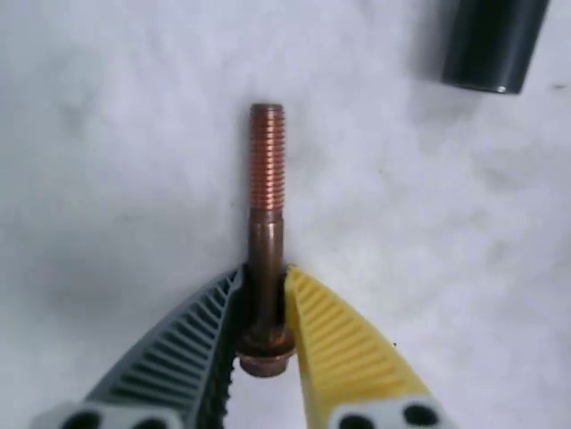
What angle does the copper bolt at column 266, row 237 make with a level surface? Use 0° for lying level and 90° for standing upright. 2°.
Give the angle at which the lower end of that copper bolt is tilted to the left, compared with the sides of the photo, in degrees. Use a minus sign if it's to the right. 1
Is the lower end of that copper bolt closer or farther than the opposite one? Farther.
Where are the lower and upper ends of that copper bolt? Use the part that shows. column 264, row 376 and column 268, row 104
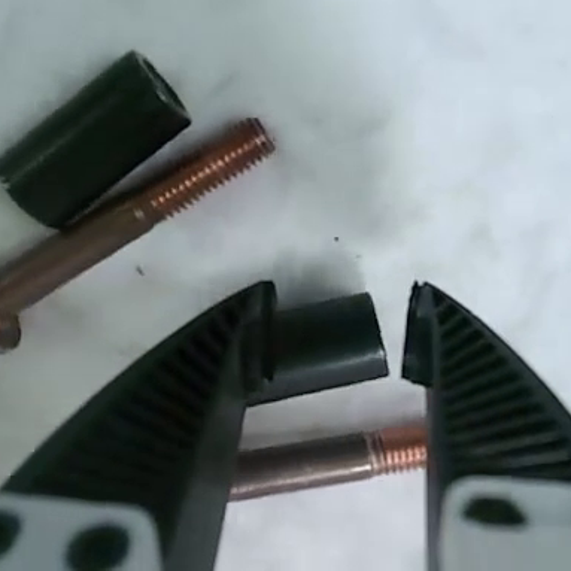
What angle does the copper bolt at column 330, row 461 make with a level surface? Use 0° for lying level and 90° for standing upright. 8°.
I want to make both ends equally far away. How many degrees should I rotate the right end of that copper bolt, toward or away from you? Turn it 5° toward me.
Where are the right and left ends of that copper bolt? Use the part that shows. column 430, row 442 and column 228, row 481
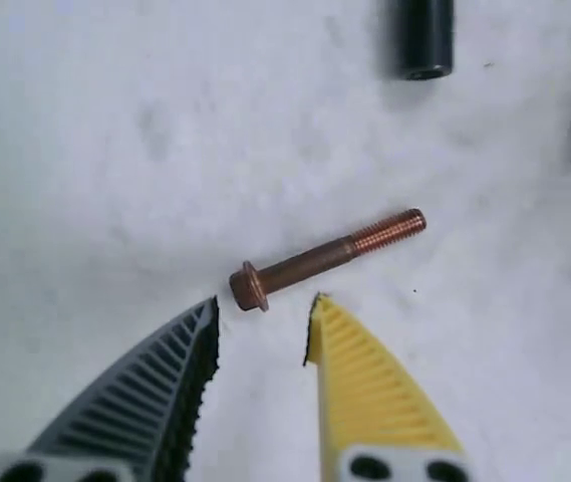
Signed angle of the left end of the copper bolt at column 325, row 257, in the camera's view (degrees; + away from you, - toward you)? 0
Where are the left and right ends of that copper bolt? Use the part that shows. column 233, row 295 and column 424, row 216
